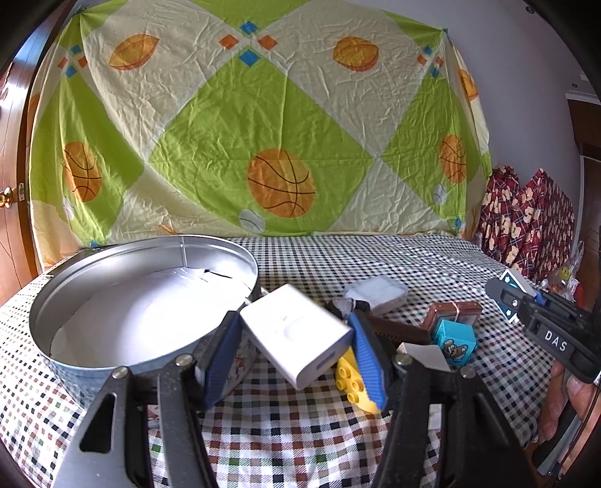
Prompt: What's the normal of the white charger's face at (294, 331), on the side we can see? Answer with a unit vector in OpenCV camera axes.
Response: [-0.07, -0.82, -0.57]

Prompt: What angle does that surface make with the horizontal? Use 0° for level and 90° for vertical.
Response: 18 degrees.

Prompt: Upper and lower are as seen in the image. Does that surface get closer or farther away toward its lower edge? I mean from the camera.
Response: Closer.

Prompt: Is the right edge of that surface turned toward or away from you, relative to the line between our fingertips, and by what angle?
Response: Toward me by 6 degrees.

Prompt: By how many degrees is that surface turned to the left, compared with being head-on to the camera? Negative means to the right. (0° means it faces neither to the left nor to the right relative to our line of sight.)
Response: 6

